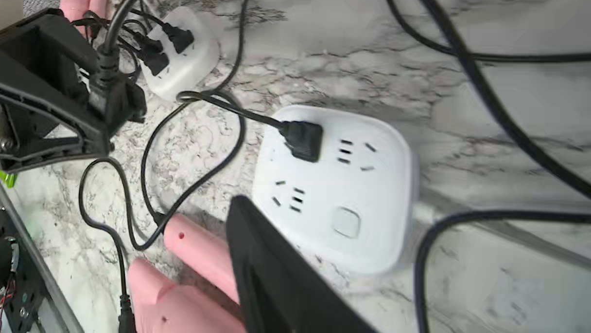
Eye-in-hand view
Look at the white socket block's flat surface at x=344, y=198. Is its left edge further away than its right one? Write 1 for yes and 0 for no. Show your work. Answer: Normal (right, down, forward): [-0.35, -0.22, -0.91]
Result: 1
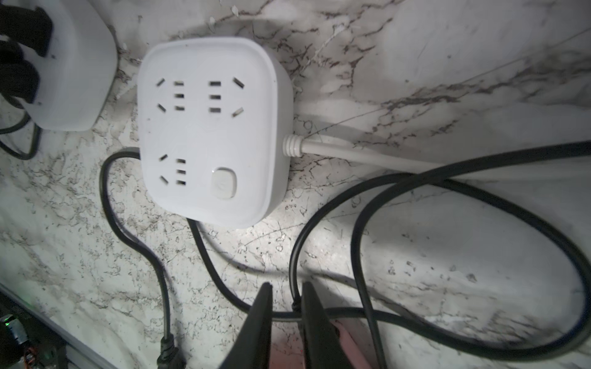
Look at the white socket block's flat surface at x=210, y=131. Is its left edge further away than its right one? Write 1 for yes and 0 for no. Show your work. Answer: Normal (right, down, forward): [-0.29, 0.18, -0.94]
Result: 1
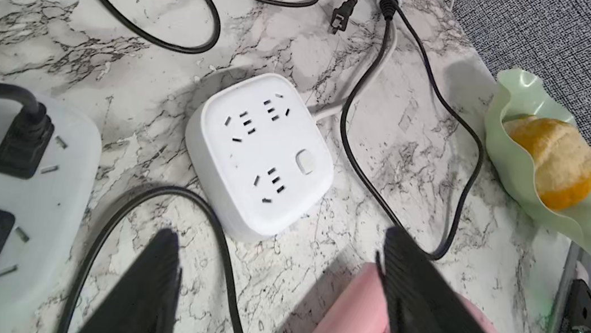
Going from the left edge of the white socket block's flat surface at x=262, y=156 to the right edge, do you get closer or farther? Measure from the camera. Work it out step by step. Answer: Normal (right, down, forward): [0.59, -0.27, -0.76]
Result: Farther
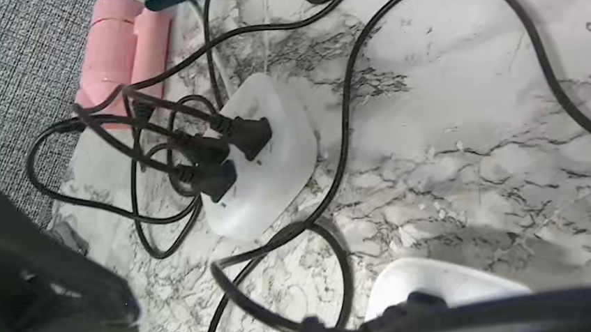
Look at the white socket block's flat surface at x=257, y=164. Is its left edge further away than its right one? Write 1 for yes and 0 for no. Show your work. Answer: Normal (right, down, forward): [-0.71, -0.23, -0.66]
Result: 1
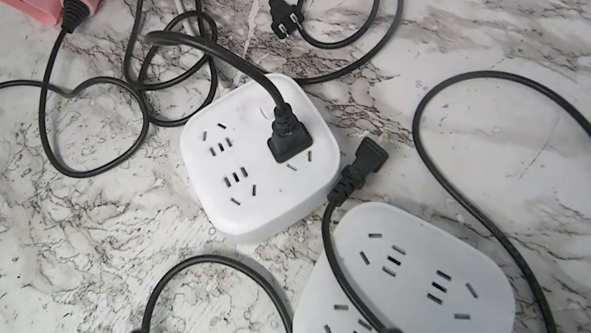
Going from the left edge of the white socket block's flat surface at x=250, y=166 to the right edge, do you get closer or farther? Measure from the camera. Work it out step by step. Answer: Normal (right, down, forward): [-0.13, -0.42, -0.90]
Result: Closer
